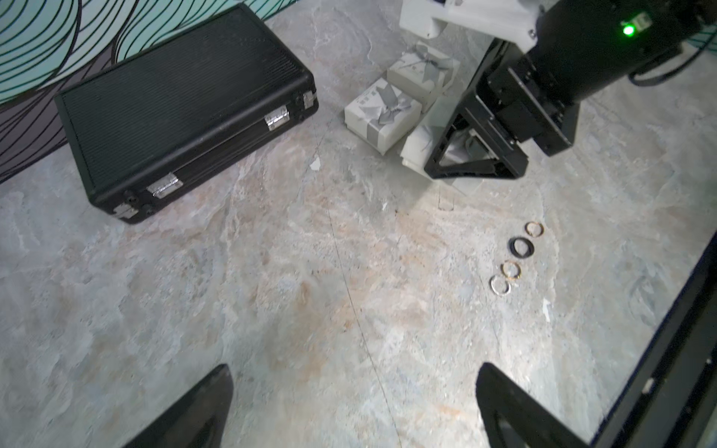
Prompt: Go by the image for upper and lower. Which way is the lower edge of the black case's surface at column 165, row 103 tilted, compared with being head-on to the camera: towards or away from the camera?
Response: Towards.

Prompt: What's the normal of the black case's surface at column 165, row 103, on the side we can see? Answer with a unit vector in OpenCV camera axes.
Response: [-0.02, -0.38, -0.92]

